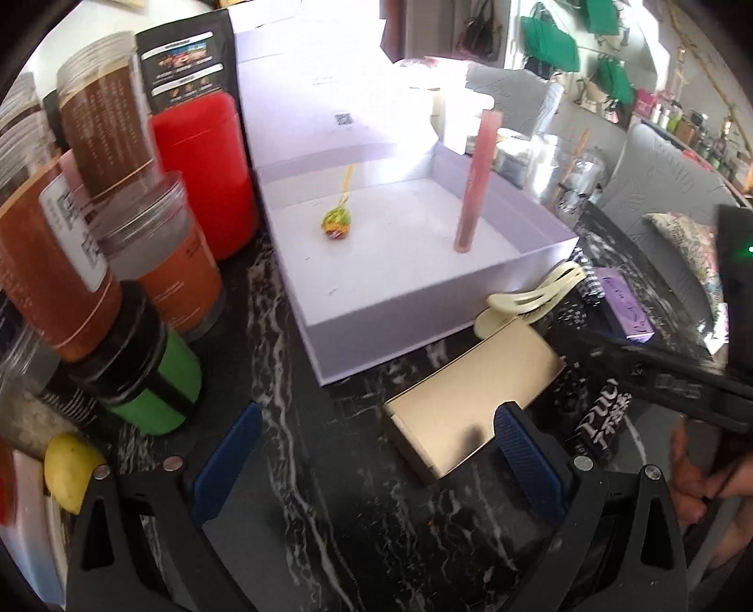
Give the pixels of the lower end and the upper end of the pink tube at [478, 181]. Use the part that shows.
[460, 252] and [492, 109]
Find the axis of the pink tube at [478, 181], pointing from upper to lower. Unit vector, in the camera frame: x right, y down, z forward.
(-0.02, 0.65, 0.76)
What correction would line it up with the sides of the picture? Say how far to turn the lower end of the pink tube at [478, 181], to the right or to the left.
Turn it to the right by 13 degrees.
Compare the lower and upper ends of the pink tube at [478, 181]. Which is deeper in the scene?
The lower end.
